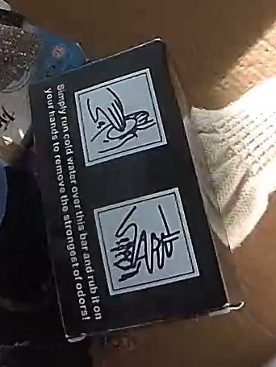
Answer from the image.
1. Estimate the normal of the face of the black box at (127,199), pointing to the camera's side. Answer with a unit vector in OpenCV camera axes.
[-0.33, -0.17, -0.93]
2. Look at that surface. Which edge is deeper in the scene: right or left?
left
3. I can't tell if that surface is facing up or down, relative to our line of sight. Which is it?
up
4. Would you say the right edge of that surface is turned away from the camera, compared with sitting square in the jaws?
no
